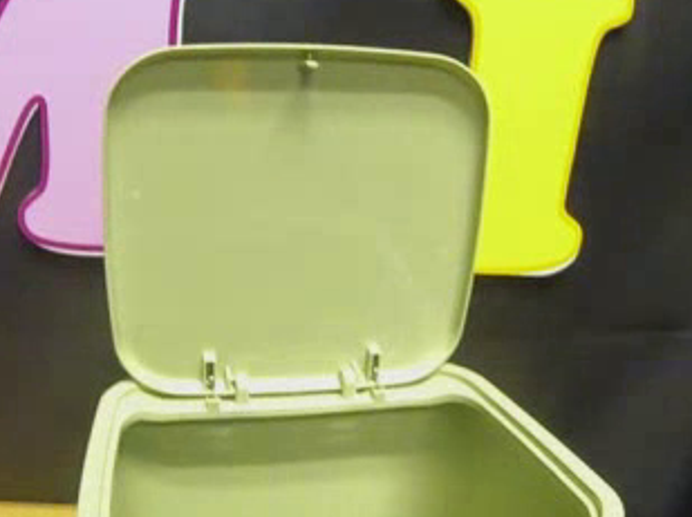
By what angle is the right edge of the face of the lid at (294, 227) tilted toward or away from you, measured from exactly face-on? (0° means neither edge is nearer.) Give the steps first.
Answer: Normal (right, down, forward): x=0.24, y=0.31, z=-0.92
Result: 10 deg away from me
